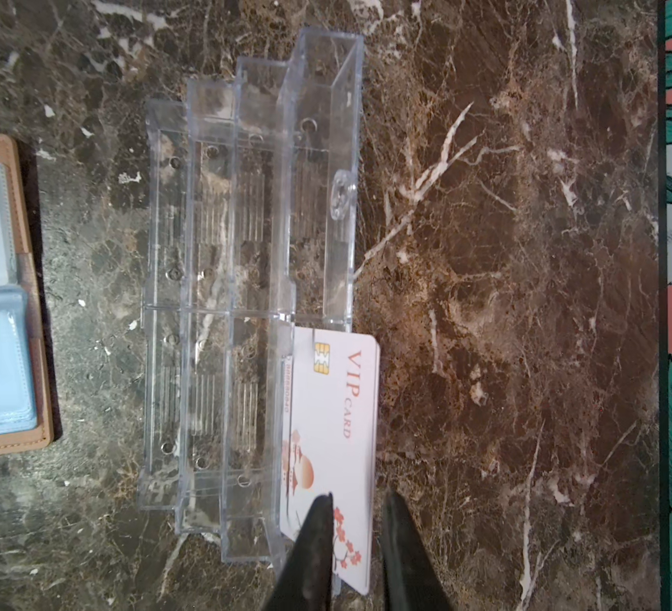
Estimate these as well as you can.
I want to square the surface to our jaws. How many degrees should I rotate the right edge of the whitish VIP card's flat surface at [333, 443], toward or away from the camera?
Turn it away from the camera by 42°.
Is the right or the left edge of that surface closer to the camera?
Right.
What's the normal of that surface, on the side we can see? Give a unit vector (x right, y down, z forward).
x=-0.70, y=-0.02, z=-0.72
